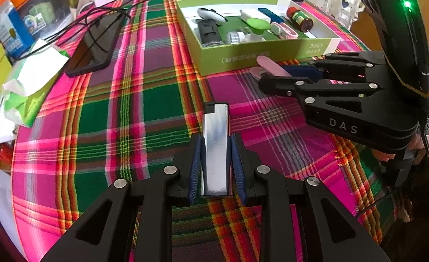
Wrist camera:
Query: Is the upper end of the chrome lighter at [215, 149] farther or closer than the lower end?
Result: farther
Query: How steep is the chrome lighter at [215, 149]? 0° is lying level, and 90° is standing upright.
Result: 4 degrees
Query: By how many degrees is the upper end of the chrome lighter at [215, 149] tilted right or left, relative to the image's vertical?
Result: 0 degrees
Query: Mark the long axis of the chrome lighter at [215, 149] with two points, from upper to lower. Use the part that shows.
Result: [215, 101] and [216, 196]
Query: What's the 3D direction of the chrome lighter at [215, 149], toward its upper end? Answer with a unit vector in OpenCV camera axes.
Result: x=0.00, y=-0.93, z=0.37
